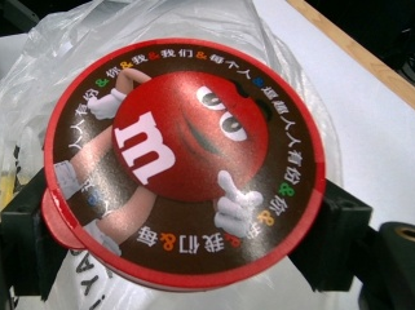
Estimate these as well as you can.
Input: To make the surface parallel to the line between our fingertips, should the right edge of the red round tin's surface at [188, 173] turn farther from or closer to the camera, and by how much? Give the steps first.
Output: Normal (right, down, forward): [0.21, -0.41, -0.89]
Line between the fingertips: [0.98, 0.01, 0.22]
Result: Turn it 1° closer to the camera.
